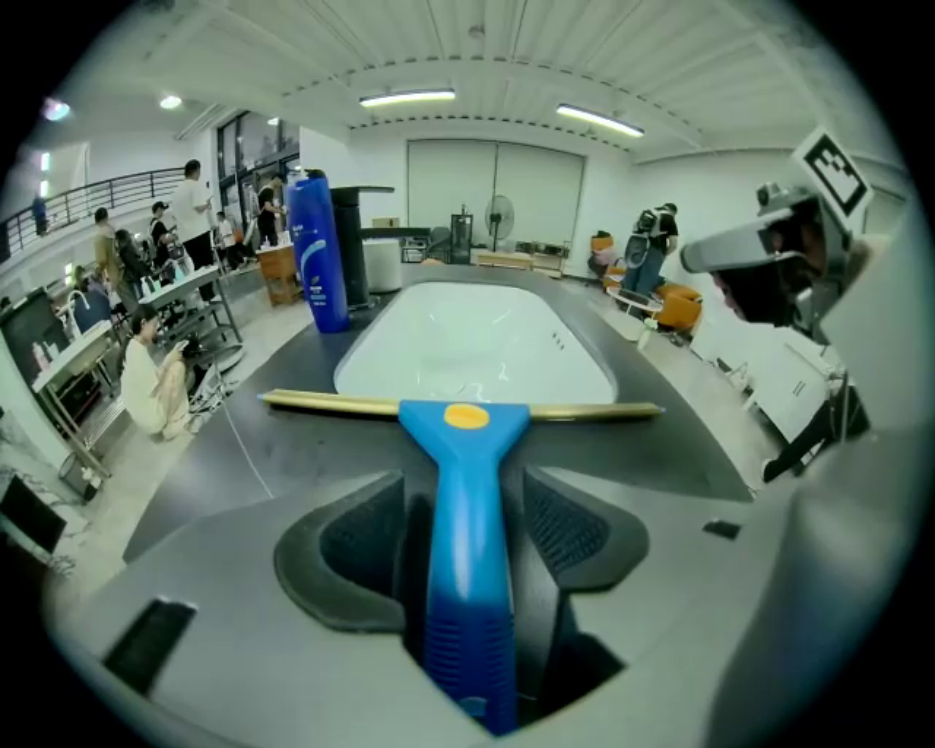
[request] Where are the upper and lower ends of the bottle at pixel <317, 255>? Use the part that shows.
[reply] <308, 170> and <335, 333>
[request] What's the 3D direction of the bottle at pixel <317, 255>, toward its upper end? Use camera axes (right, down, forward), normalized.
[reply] [0.08, -0.77, -0.63]
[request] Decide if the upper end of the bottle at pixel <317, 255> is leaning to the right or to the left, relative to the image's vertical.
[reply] left
